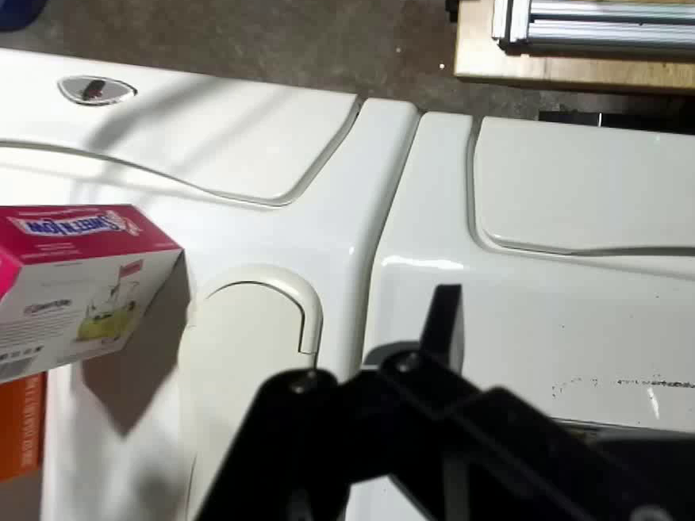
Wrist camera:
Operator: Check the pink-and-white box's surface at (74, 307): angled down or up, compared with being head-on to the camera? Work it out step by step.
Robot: Normal (right, down, forward): (0.74, 0.58, -0.35)
Result: Down.
